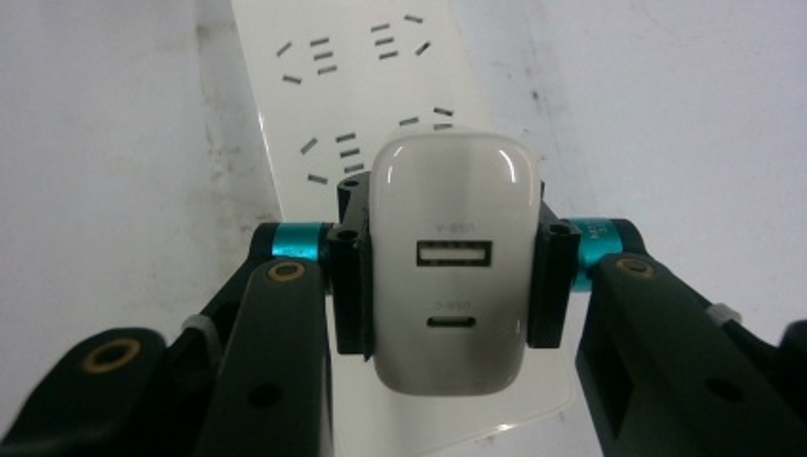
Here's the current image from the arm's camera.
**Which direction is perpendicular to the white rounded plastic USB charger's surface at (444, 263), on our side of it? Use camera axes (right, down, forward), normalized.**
(-0.03, 0.19, -0.98)

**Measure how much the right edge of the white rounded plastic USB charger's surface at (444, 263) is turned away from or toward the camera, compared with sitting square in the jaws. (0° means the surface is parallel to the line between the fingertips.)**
2° toward the camera

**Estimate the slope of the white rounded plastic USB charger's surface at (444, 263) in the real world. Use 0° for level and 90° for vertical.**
21°

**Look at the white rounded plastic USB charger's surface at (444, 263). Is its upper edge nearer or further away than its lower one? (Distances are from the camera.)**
nearer

